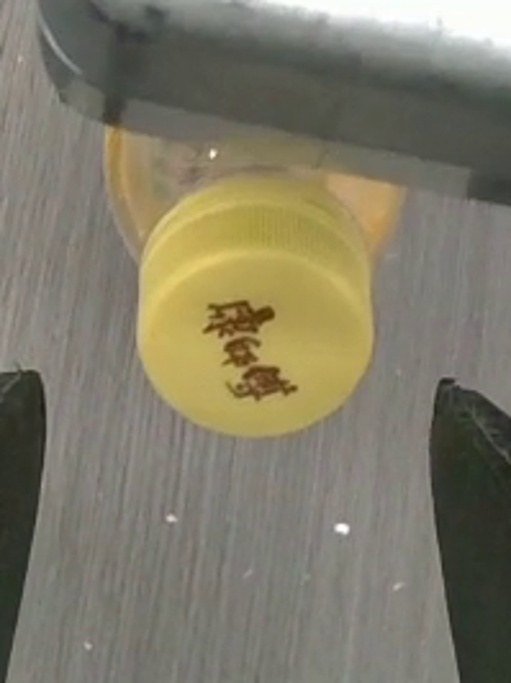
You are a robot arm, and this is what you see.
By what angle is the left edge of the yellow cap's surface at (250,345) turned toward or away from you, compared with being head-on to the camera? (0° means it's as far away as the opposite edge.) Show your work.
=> Normal (right, down, forward): [-0.01, 0.59, -0.81]
Result: 1 degree away
